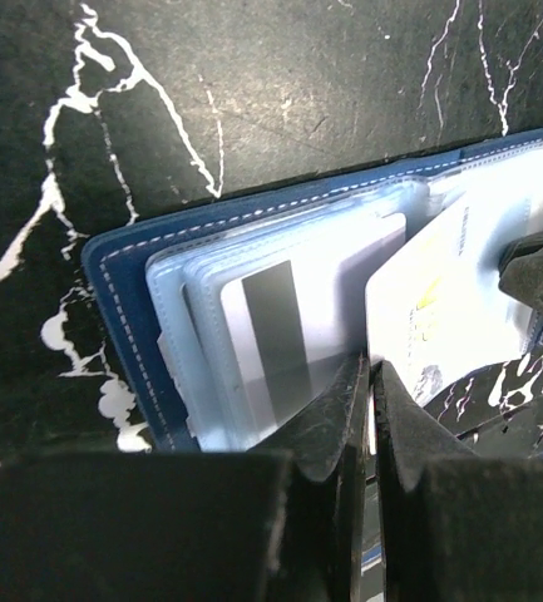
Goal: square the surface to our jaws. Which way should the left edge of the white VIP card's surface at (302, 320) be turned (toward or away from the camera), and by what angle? turn it away from the camera by 39°
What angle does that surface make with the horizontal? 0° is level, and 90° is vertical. 6°
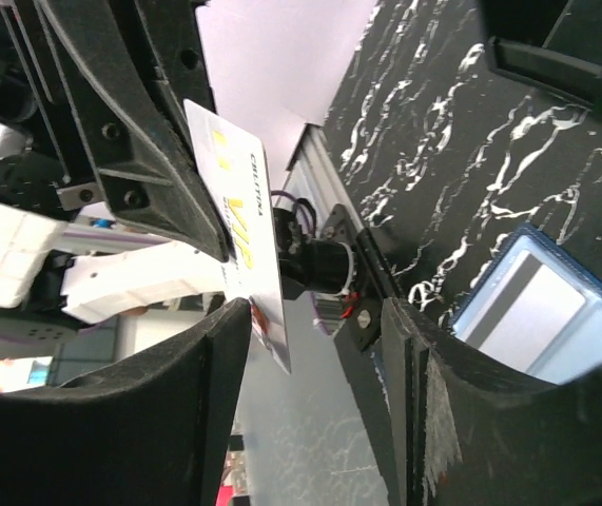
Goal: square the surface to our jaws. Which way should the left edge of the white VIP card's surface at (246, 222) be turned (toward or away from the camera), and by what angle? turn it toward the camera by 54°
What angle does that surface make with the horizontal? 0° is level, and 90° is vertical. 29°
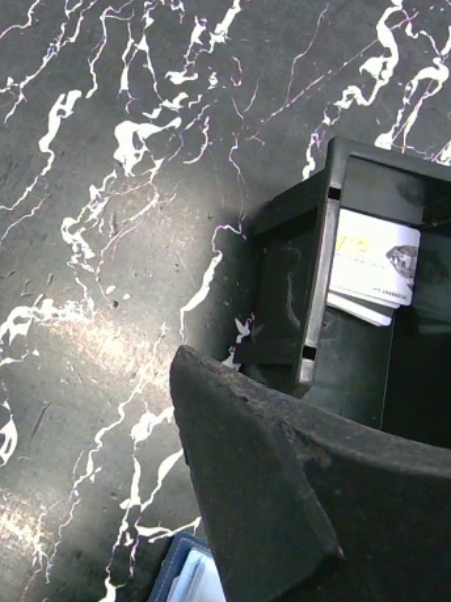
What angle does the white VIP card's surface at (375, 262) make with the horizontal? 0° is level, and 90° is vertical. 1°
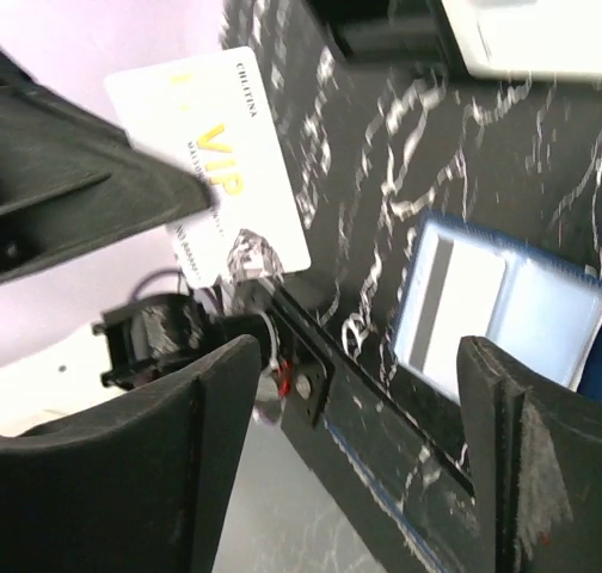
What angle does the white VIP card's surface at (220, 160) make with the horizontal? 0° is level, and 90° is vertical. 56°
